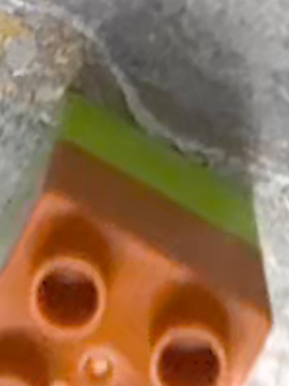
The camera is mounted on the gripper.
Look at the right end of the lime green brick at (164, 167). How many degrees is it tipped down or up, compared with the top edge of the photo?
down by 30 deg
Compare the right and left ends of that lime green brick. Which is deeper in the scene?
the right end
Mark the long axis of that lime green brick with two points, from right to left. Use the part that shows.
(266, 227) and (63, 109)
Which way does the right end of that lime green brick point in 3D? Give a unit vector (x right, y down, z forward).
[0.87, 0.46, 0.14]
